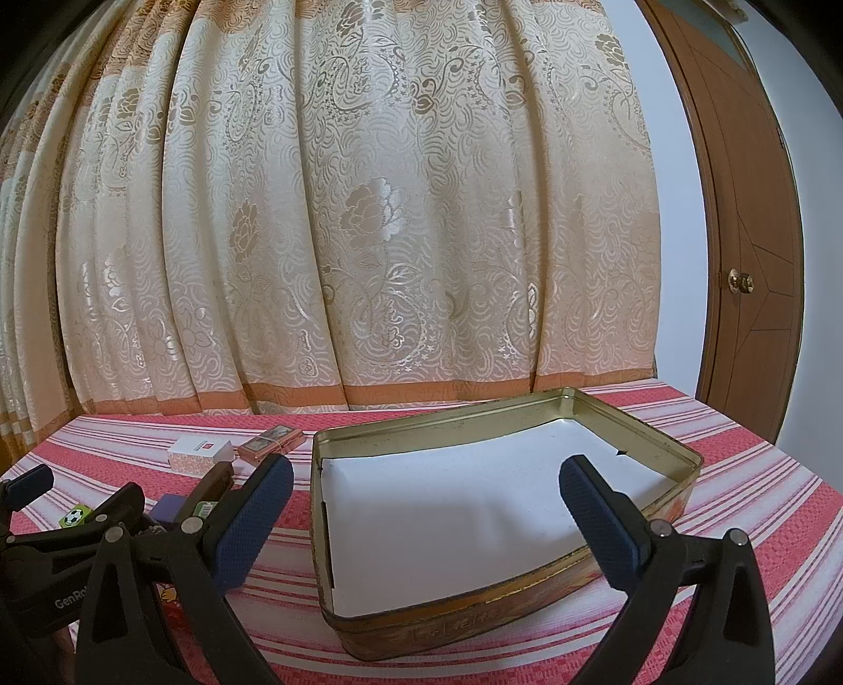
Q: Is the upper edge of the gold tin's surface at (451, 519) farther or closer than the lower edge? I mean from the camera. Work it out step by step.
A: Normal (right, down, forward): x=-0.05, y=-0.97, z=-0.25
Result: farther
